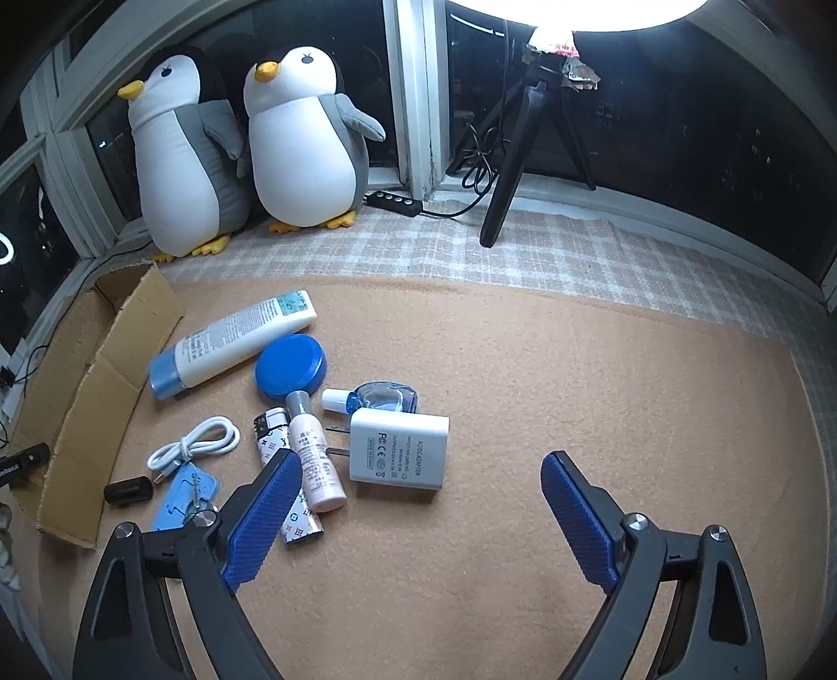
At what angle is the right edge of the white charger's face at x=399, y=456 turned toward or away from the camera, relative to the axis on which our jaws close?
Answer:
toward the camera by 6°
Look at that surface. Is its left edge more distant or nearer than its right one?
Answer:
more distant
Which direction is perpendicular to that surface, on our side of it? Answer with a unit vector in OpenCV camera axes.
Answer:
x=-0.10, y=-0.04, z=-0.99
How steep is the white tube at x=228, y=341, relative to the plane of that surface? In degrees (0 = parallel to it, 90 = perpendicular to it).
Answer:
24°
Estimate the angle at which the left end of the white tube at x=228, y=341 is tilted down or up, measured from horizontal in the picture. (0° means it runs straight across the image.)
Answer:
down by 29°
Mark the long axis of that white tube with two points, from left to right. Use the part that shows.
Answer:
x=151, y=388 and x=310, y=299
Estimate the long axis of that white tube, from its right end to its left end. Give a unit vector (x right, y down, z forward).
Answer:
x=-0.84, y=0.43, z=-0.34
